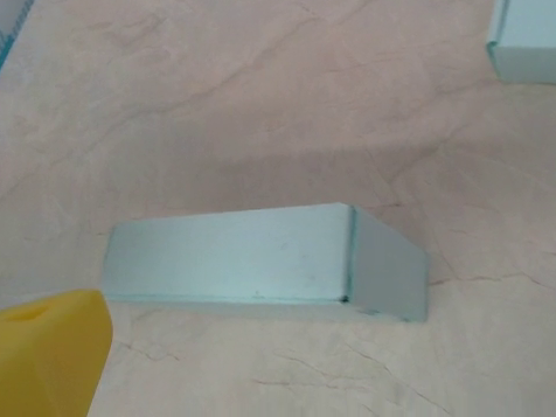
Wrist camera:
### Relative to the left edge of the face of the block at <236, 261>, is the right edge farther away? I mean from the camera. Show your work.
Normal (right, down, forward): (-0.55, -0.27, -0.79)
Result: No.

